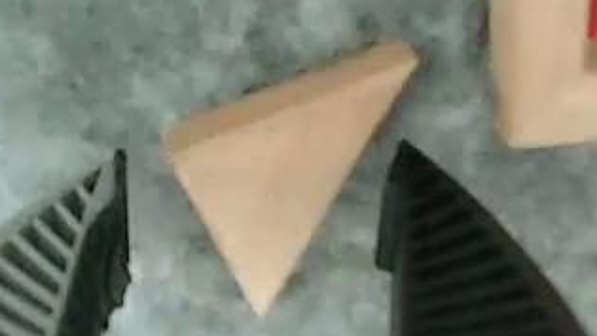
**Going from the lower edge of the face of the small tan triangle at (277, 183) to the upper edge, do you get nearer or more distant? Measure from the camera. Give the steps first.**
Normal (right, down, forward): x=0.21, y=0.55, z=-0.81
Result: nearer

